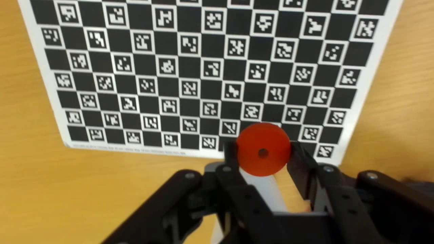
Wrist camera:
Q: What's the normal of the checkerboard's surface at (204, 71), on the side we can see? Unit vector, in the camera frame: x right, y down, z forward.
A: (-0.07, 0.50, -0.87)
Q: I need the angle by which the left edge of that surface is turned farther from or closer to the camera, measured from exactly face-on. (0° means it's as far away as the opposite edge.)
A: 7° farther
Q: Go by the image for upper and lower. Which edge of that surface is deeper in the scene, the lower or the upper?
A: lower
